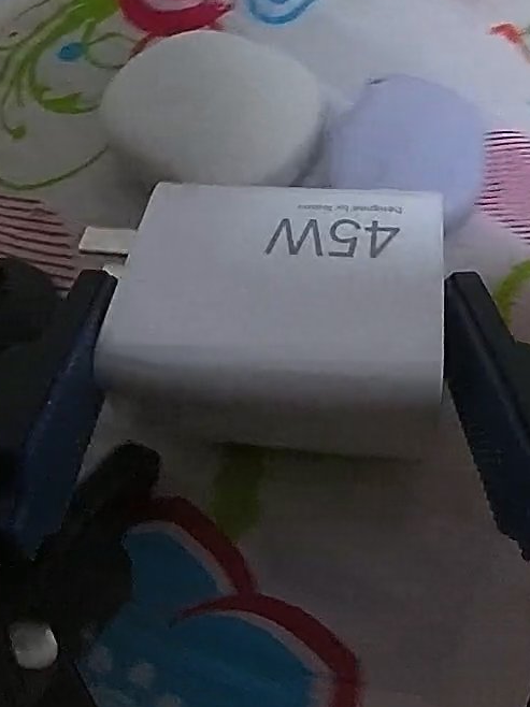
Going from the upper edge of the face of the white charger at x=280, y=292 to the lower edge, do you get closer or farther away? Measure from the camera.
closer

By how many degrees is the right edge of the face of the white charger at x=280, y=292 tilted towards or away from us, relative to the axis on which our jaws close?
towards us by 6 deg

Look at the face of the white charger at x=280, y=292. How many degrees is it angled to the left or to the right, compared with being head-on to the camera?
to the left by 7 deg

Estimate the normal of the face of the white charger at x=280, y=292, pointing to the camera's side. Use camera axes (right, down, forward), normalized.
(-0.12, -0.48, -0.87)

